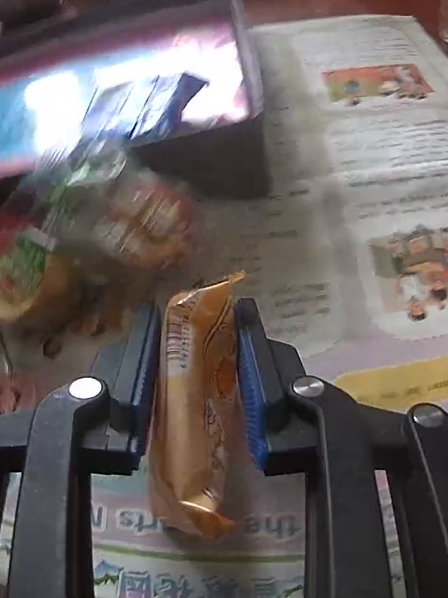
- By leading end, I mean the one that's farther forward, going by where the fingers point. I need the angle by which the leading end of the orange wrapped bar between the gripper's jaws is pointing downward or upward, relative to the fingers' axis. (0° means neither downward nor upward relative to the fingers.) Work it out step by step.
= Ends: upper (201, 271); lower (185, 538)
Axis, lower to upper (right, down, forward): (0.02, -0.94, 0.35)
Fingers: (-0.06, -0.47, 0.88)
Result: 42 degrees up
